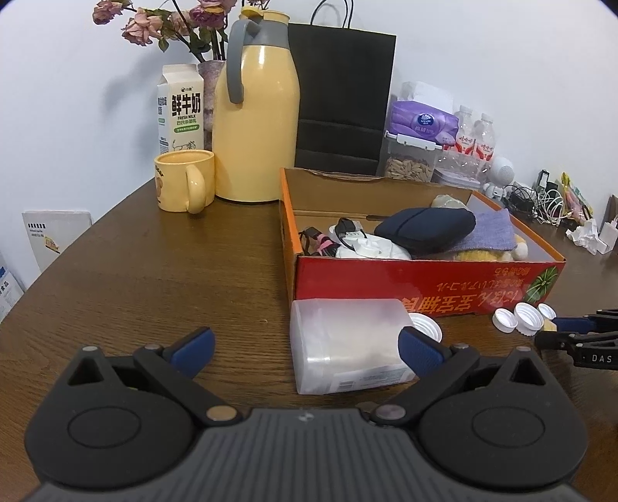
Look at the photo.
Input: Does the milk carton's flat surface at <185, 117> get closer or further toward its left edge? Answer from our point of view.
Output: closer
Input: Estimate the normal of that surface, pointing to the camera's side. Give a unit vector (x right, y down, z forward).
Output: x=0.70, y=0.40, z=-0.59
